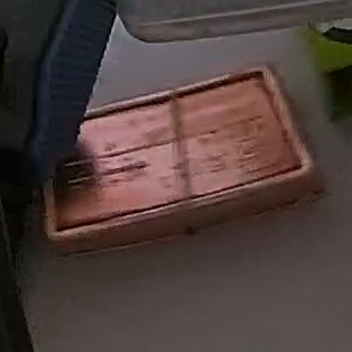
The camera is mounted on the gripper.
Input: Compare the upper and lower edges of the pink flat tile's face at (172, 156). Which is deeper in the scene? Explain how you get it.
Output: Normal (right, down, forward): [-0.23, -0.43, -0.87]
Result: upper
